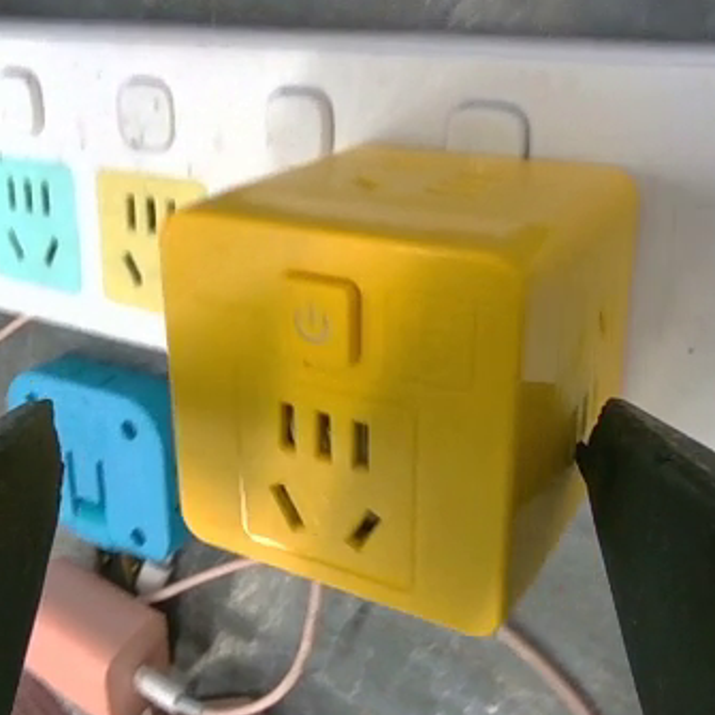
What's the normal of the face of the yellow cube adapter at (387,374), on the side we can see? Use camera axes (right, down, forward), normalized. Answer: [-0.45, 0.28, -0.85]
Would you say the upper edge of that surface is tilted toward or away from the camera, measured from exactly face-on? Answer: toward the camera
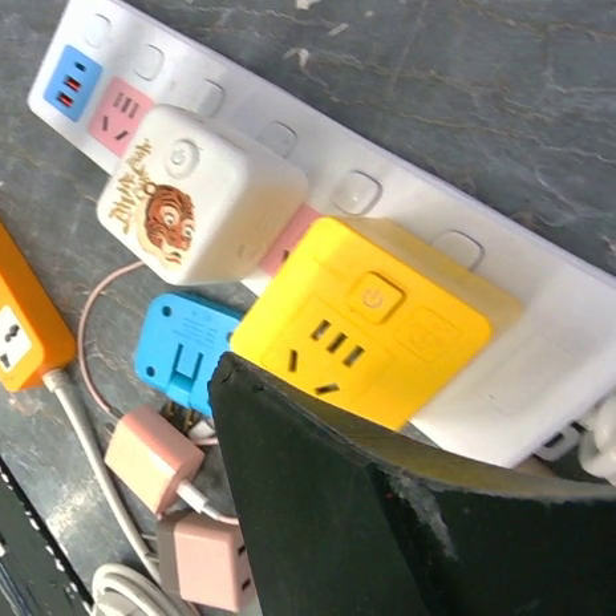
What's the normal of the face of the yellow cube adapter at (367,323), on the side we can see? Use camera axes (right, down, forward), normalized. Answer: [-0.36, 0.09, -0.93]
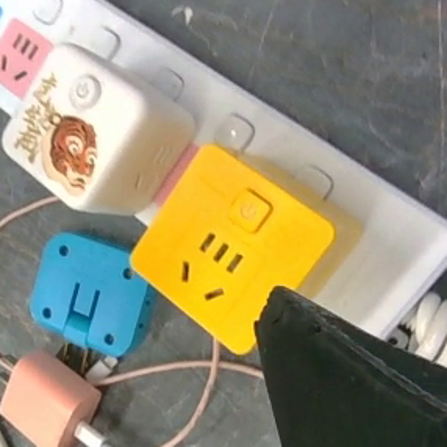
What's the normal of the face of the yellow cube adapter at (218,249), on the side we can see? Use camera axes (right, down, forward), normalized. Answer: [-0.32, -0.01, -0.95]
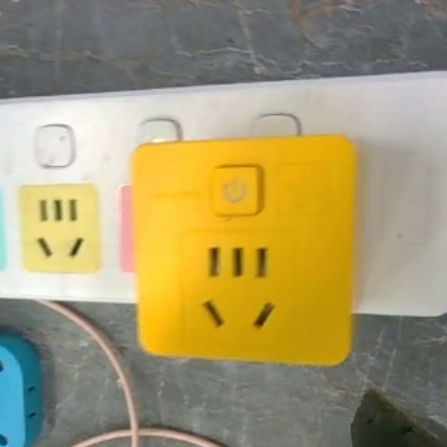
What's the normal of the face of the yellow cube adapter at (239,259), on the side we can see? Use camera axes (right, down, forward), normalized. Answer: [-0.23, 0.09, -0.97]
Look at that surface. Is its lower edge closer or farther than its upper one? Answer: farther
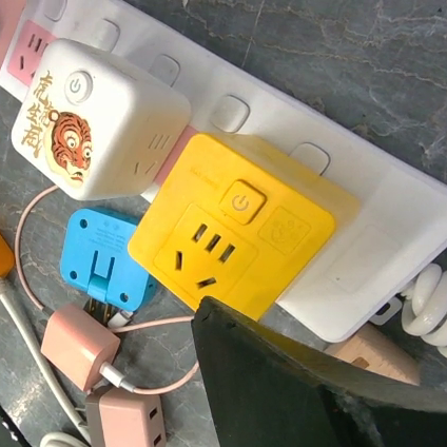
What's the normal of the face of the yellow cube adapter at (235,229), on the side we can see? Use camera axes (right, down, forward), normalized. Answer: [-0.33, 0.13, -0.94]
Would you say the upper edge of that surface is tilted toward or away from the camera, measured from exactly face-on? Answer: toward the camera
